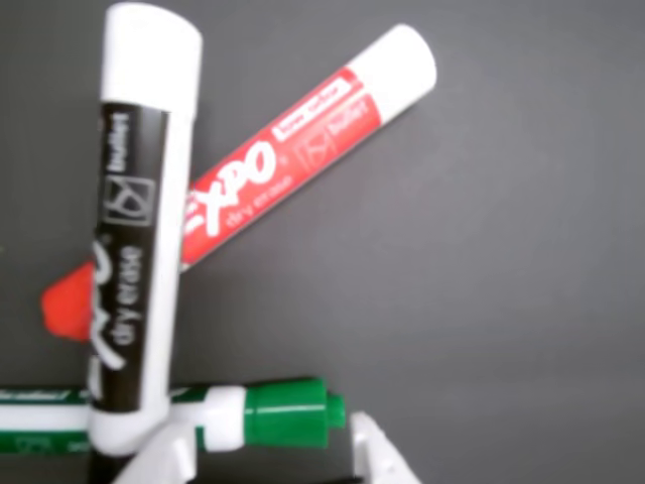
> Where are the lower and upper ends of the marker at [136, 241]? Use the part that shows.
[127, 479] and [149, 5]
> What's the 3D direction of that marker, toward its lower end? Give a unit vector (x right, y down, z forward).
x=-0.14, y=0.98, z=0.16
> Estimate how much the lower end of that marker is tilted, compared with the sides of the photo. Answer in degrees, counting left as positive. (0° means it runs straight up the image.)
3
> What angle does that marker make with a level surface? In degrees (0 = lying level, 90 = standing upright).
4°
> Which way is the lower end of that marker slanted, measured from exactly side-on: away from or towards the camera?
Away
